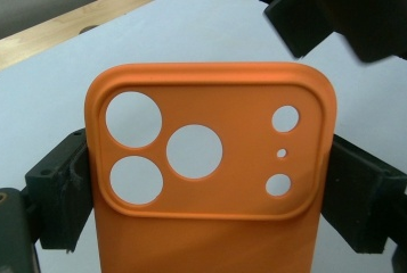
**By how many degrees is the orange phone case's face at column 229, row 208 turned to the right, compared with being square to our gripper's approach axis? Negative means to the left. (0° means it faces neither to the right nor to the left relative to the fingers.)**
-2

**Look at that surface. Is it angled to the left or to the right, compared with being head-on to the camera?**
Right

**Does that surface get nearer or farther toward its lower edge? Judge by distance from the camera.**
Farther

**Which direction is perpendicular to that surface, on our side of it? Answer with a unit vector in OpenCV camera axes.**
(0.08, 0.23, -0.97)

